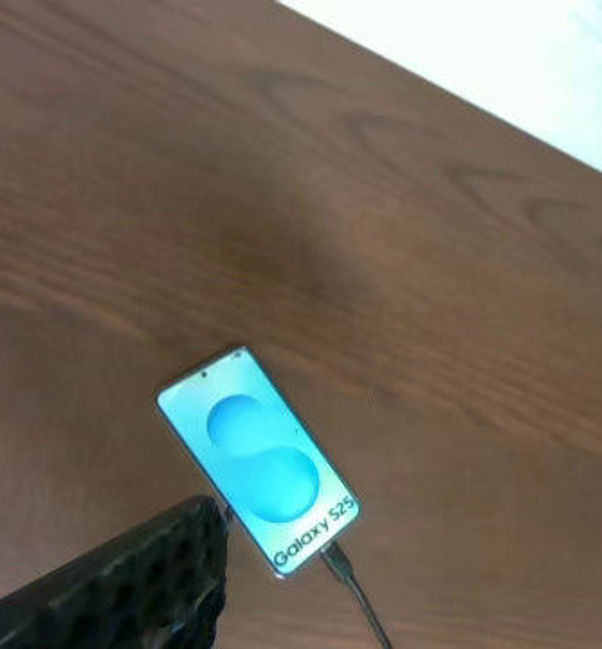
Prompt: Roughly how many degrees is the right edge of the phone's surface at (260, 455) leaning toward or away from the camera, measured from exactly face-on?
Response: Away from the camera by 10 degrees

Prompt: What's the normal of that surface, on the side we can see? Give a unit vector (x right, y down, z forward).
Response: (0.23, -0.31, -0.92)

